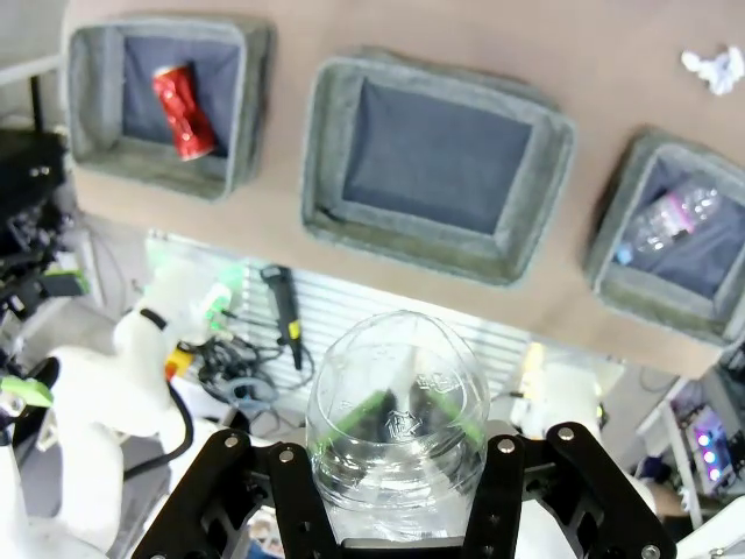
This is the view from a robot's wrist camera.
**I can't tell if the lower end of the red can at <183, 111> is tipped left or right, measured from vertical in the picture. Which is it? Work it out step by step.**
Ends: lower <199, 157>; upper <167, 65>
Result: Right

